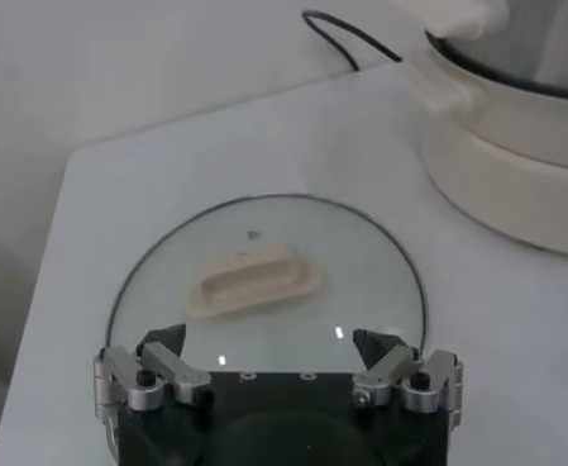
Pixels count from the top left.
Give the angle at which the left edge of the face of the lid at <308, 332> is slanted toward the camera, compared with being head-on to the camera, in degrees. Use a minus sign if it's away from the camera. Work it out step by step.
Normal (right, down, forward): (-0.14, -0.67, -0.73)
Result: -6
